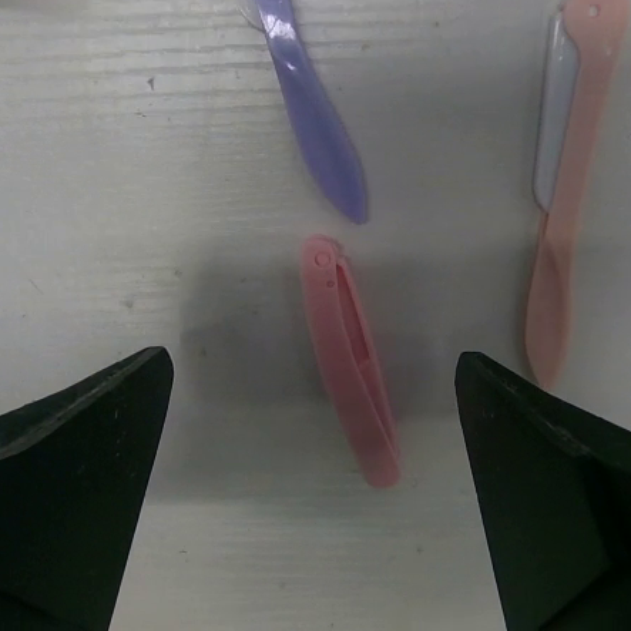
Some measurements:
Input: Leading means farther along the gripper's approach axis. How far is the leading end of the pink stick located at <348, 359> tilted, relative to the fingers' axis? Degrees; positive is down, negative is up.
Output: -59
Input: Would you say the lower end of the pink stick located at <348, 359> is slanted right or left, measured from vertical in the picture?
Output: Right
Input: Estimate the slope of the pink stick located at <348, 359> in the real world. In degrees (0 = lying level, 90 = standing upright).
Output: 0 degrees
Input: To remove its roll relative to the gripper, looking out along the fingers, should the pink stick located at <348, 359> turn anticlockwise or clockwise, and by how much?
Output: Turn it 17 degrees clockwise
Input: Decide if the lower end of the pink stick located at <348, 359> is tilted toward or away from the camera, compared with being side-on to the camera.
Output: Away
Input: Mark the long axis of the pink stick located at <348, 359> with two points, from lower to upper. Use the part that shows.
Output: <383, 488> and <314, 236>
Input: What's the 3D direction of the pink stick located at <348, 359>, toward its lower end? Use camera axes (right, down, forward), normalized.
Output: (0.26, 0.90, 0.35)
